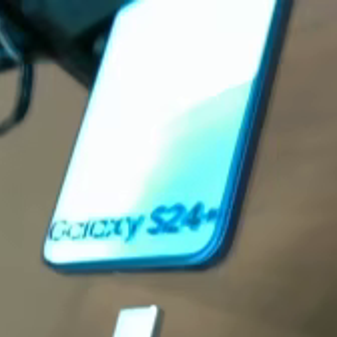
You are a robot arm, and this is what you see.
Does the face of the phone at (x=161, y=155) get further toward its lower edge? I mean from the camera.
No
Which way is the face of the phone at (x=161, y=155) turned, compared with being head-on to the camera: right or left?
Left
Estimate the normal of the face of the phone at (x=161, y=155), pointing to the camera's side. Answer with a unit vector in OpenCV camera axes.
(-0.59, -0.50, -0.63)
